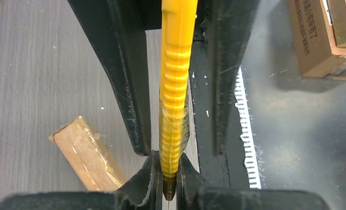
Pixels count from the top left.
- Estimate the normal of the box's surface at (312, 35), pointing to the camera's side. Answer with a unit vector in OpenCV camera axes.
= (-0.99, 0.01, -0.12)
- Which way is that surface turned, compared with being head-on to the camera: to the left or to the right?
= To the left
